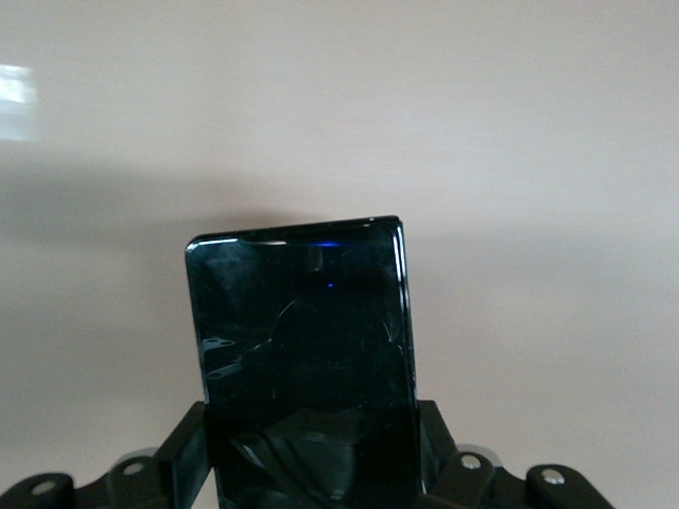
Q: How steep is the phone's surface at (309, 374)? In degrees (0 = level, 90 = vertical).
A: 14 degrees
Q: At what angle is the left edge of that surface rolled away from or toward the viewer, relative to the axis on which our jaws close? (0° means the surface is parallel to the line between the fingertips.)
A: away from the viewer by 2 degrees
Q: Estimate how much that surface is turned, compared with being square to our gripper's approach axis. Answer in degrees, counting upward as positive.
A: 1
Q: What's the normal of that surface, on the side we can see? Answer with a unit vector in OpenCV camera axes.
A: x=-0.05, y=0.07, z=-1.00
